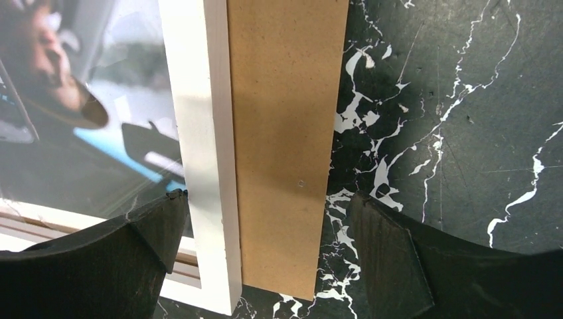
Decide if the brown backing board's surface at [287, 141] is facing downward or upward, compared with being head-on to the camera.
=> Down.
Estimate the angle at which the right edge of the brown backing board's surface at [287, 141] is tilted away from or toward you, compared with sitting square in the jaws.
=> 16° toward.
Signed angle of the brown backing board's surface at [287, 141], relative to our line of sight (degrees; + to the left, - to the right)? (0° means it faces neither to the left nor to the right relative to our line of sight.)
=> 15
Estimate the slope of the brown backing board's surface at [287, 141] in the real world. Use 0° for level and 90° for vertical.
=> 1°.
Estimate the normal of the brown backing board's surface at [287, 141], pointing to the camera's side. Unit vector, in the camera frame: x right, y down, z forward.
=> x=-0.26, y=0.43, z=-0.87
